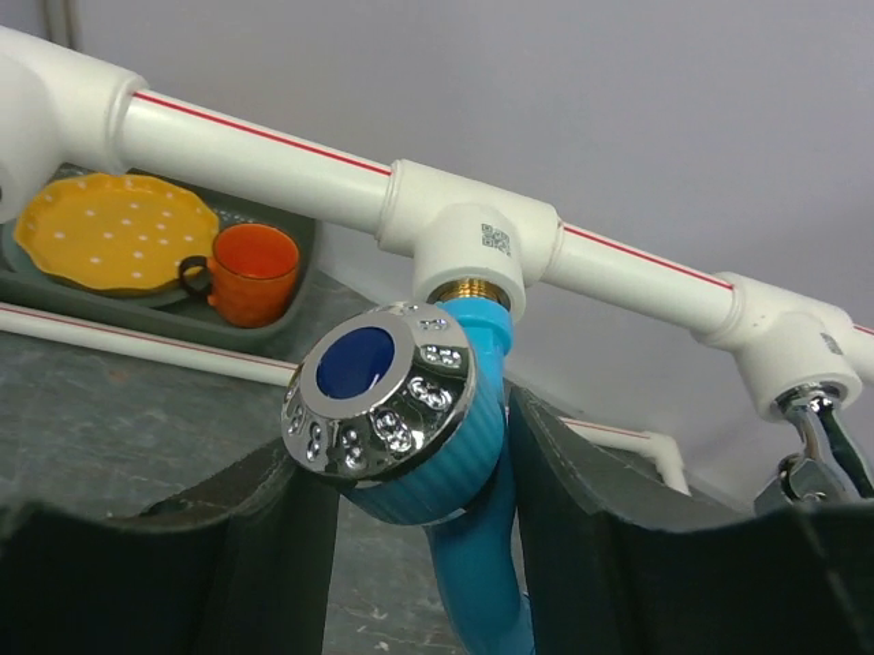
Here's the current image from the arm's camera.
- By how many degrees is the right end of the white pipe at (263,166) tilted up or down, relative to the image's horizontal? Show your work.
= Ends: right (384,204); left (122,122)
Result: down by 17 deg
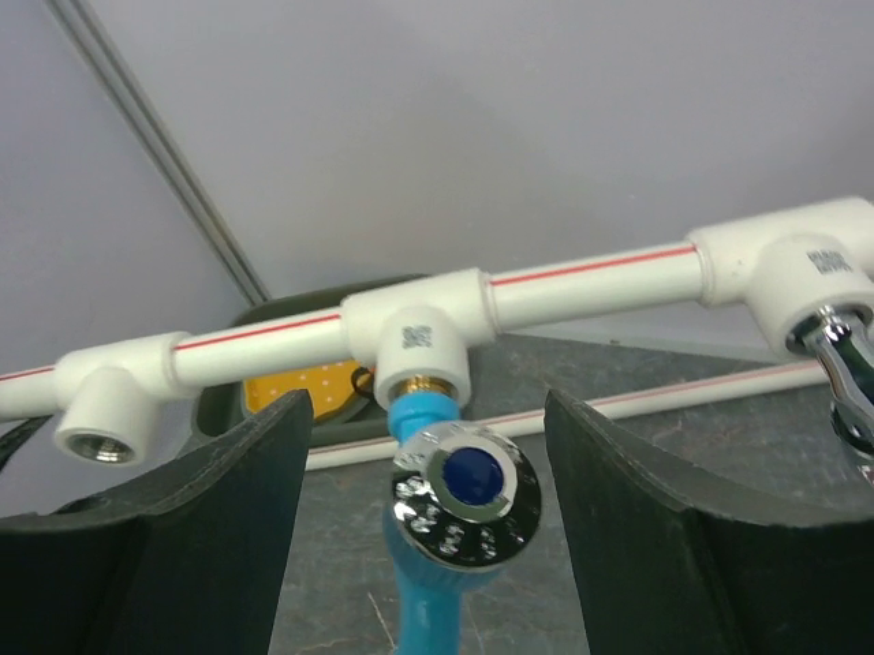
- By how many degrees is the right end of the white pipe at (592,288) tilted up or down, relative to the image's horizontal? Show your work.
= Ends: right (700,268); left (494,307)
Result: up by 11 deg
